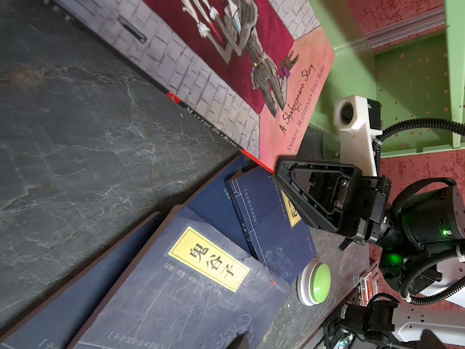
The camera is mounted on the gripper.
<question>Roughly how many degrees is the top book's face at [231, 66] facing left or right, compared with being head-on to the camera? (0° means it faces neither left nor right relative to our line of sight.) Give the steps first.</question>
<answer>Normal (right, down, forward): x=0.61, y=-0.01, z=-0.79
Result: 41 deg right.</answer>
